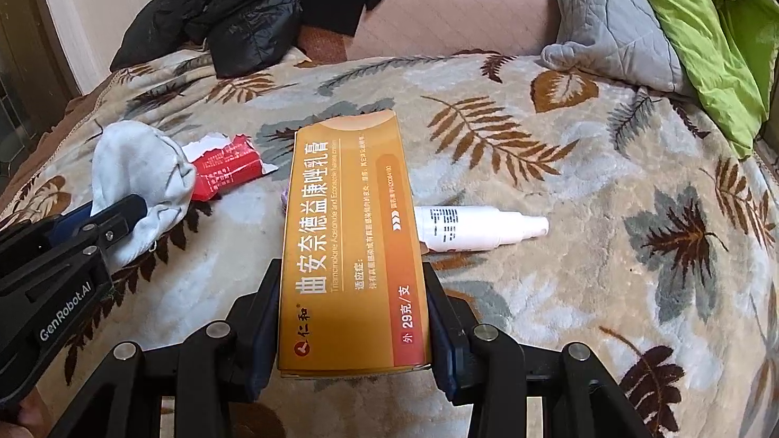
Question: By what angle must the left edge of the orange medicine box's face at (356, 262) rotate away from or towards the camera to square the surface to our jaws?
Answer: turn it towards the camera by 5 degrees

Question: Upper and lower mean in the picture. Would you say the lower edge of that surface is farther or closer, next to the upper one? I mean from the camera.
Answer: closer

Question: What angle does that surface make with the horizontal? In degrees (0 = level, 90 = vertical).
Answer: 13 degrees

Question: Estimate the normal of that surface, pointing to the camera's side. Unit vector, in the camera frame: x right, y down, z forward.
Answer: [0.02, -0.50, -0.87]

